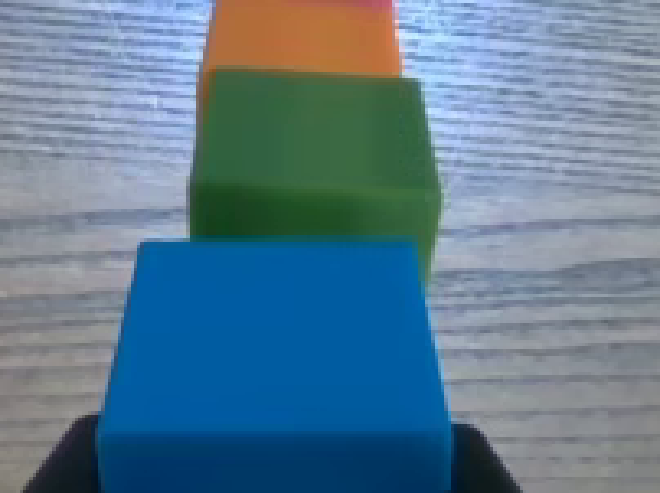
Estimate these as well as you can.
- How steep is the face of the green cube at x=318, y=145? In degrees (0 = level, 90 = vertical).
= 82 deg
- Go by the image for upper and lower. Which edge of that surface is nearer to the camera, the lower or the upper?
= Lower
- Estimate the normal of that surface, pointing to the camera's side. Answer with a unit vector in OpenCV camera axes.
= [0.08, -0.74, -0.67]
